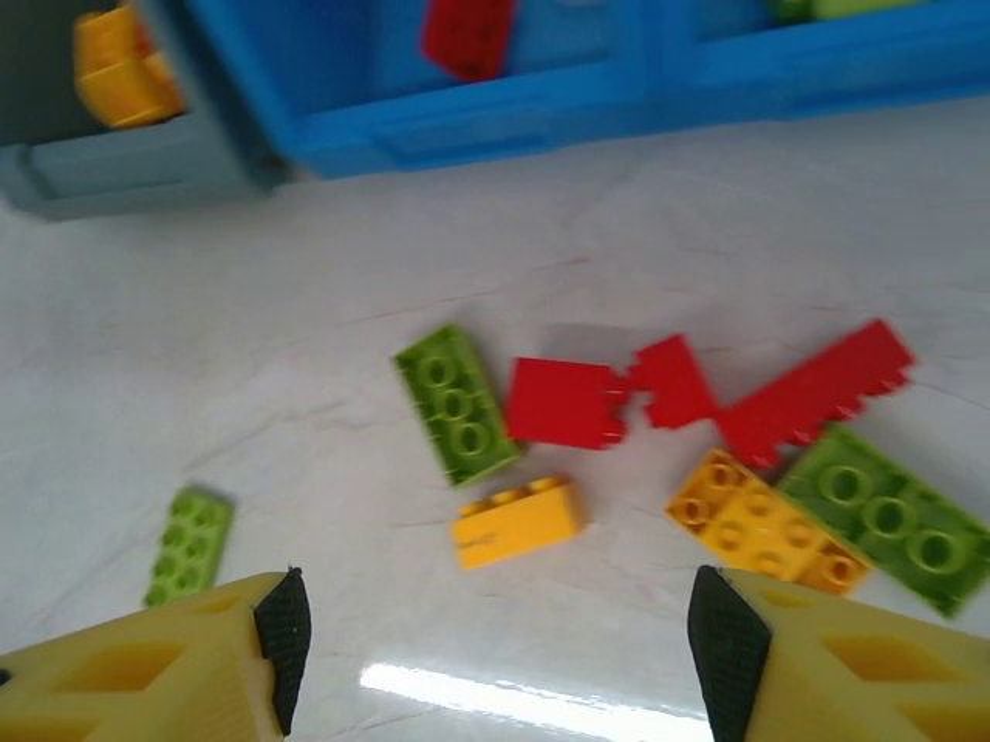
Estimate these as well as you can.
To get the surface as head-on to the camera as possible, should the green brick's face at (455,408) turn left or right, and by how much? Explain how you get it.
Normal (right, down, forward): x=-0.33, y=-0.06, z=-0.94
Result: turn it 23° right
